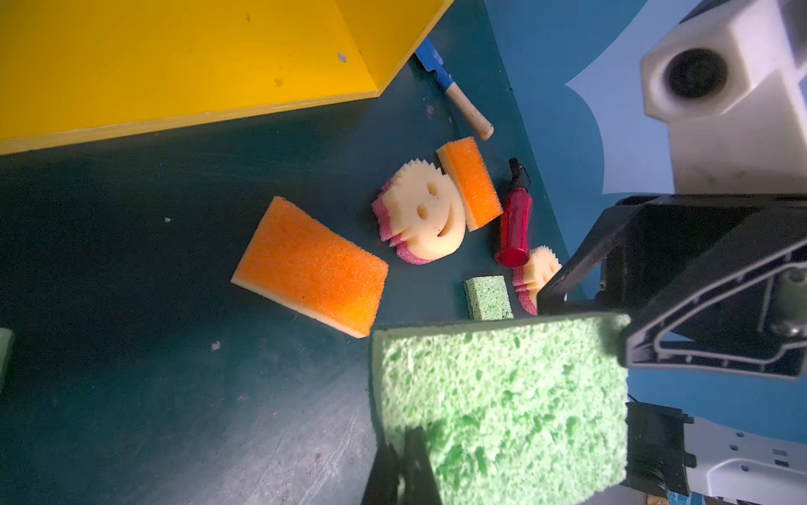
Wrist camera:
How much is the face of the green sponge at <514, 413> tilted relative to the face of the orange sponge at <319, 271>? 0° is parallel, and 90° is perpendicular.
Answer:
18°.
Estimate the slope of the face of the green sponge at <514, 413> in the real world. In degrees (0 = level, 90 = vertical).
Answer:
19°.
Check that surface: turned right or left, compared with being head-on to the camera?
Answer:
Right.
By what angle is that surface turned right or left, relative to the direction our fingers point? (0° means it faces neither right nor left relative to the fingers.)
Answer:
Right by 23°.
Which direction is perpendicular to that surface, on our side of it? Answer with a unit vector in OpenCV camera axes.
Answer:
x=0.38, y=-0.13, z=-0.92
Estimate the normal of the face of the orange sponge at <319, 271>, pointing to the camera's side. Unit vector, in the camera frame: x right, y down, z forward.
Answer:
x=0.61, y=-0.23, z=-0.75
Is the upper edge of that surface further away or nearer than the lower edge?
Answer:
Further away.
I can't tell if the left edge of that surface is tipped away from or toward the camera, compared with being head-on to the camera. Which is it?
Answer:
Toward.
